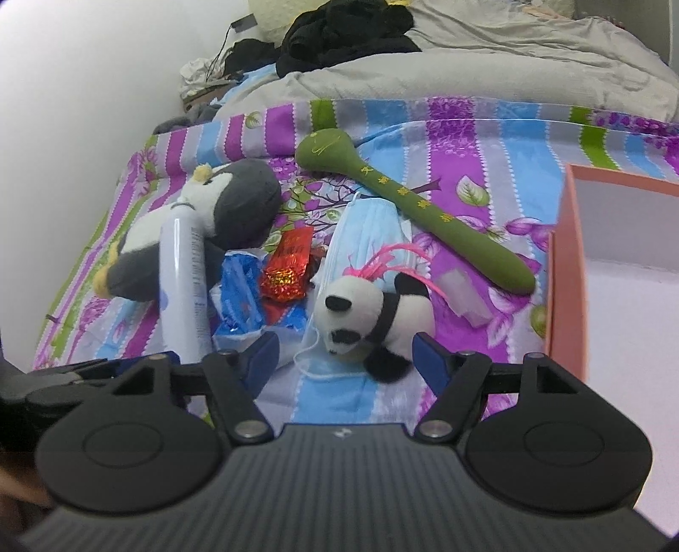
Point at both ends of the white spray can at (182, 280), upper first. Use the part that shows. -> (182, 196) and (189, 363)
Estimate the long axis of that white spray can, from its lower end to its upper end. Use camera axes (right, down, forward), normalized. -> x=-0.21, y=-0.93, z=0.30
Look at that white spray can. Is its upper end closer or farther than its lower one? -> farther
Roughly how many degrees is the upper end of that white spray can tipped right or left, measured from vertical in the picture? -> 2 degrees left
